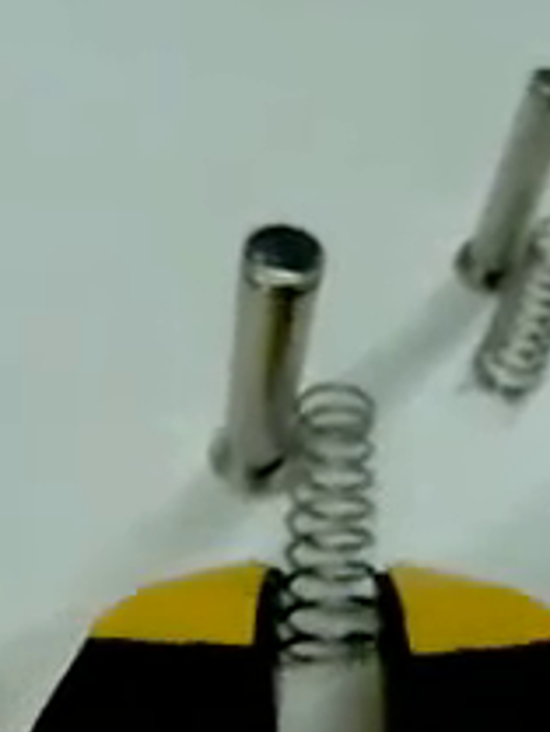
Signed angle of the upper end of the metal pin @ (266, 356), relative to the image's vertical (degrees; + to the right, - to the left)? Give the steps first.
Ends: upper (286, 224); lower (247, 488)
Result: 9

